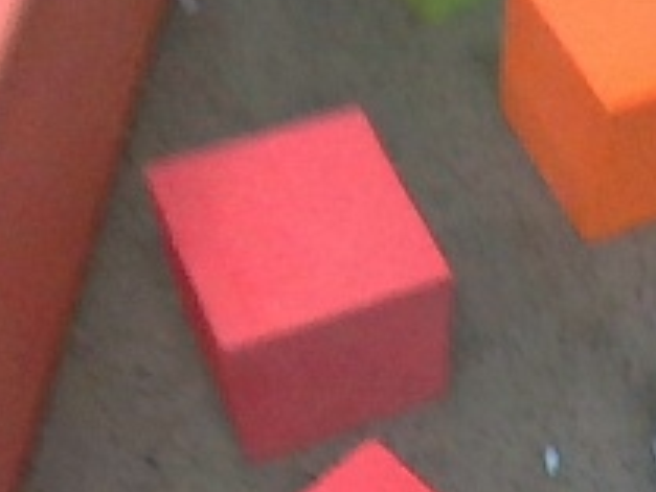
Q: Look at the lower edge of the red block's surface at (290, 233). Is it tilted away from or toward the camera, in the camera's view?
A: Toward
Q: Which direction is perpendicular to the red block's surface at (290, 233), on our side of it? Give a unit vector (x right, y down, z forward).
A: x=-0.06, y=-0.62, z=-0.78
